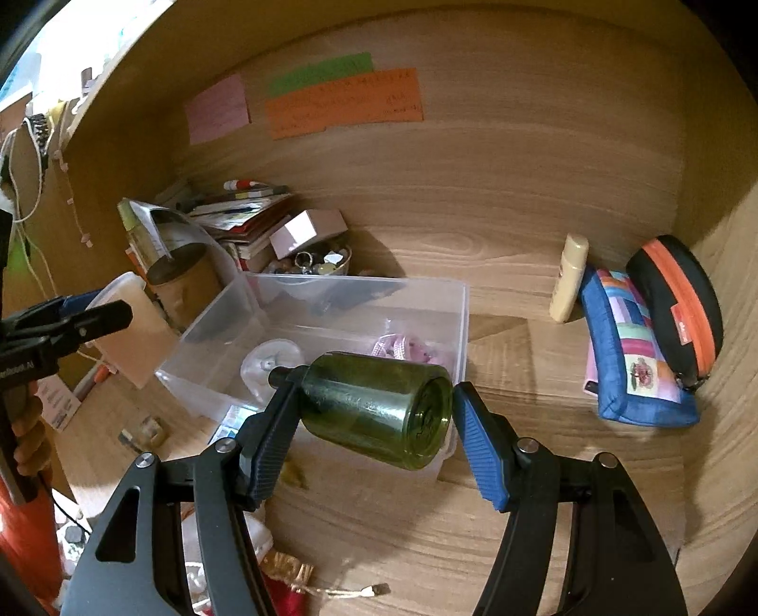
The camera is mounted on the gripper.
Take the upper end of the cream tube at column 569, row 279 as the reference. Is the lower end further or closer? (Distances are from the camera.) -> further
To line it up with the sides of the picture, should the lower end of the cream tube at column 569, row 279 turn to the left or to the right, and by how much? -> turn it 14° right
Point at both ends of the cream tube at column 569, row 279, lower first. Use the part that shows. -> column 557, row 323 and column 579, row 235
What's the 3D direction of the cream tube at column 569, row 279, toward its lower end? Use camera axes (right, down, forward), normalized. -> x=0.14, y=0.78, z=0.61
